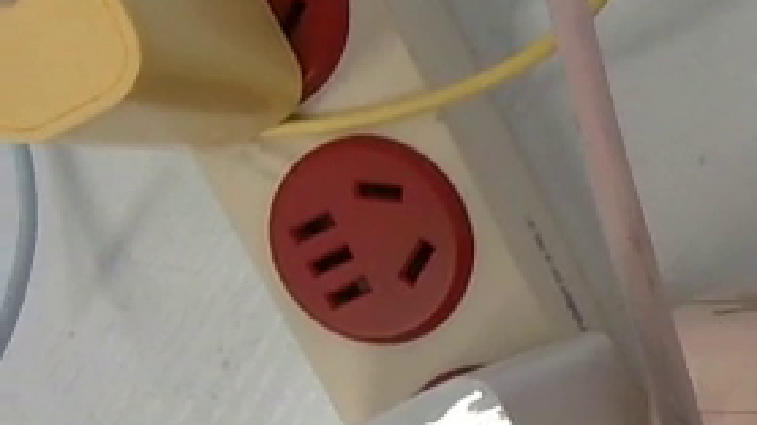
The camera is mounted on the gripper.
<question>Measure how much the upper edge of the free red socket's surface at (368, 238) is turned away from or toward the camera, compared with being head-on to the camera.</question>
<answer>6 deg toward</answer>
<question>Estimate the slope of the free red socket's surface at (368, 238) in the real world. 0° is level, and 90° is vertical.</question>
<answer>2 deg</answer>
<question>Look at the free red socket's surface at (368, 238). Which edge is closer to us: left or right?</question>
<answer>right</answer>
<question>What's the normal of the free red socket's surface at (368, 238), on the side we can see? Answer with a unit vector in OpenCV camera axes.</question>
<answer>[-0.41, 0.07, -0.91]</answer>
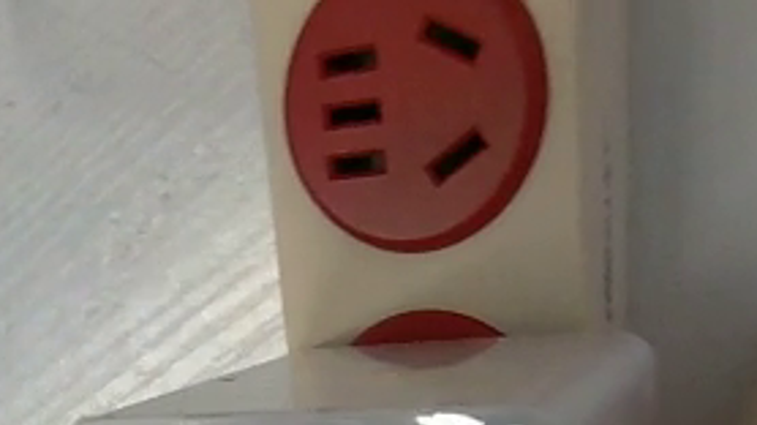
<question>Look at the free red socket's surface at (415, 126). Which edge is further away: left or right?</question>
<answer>left</answer>
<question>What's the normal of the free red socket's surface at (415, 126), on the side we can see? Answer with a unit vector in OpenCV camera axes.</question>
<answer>[-0.24, 0.07, -0.97]</answer>
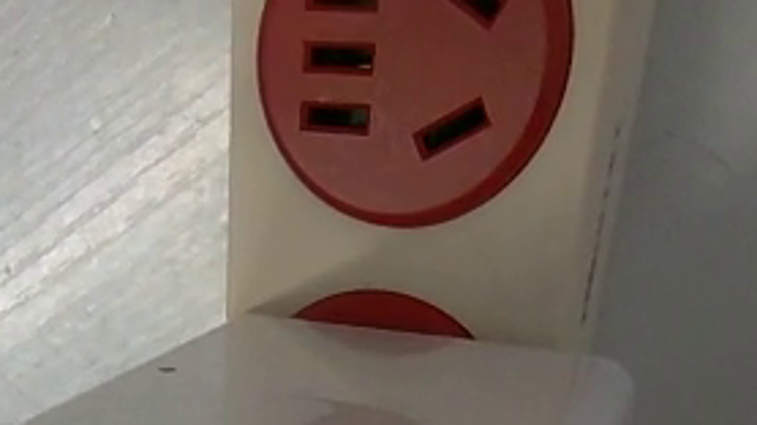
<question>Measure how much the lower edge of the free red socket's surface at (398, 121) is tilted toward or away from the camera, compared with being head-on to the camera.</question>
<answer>5 deg away</answer>
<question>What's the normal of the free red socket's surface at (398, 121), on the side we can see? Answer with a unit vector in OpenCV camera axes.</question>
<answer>[-0.23, 0.16, -0.96]</answer>
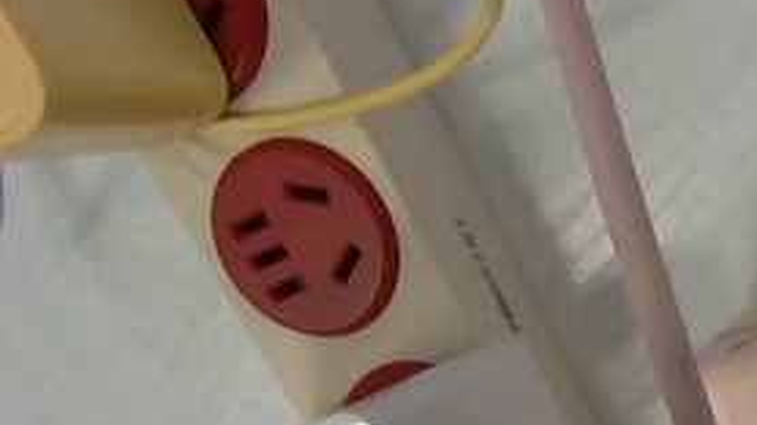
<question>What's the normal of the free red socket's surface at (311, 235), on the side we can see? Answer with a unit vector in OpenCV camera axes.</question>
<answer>[-0.47, 0.17, -0.87]</answer>
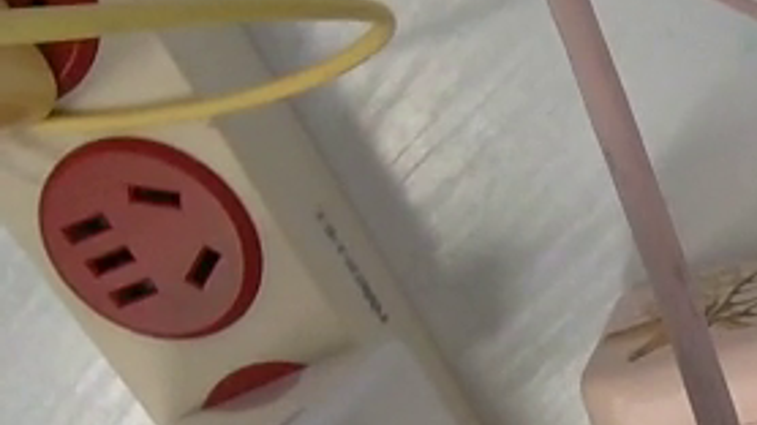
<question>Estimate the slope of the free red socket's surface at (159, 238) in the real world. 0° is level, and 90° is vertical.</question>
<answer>3 deg</answer>
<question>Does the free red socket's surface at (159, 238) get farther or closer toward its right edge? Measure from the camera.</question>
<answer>closer</answer>
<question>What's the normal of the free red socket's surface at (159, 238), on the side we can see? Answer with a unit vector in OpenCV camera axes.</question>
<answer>[-0.29, 0.26, -0.92]</answer>
